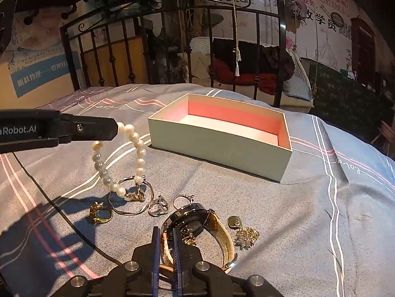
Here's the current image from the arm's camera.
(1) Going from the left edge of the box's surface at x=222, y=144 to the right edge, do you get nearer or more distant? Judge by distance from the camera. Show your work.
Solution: Normal (right, down, forward): (-0.35, 0.46, -0.82)
Result: Nearer.
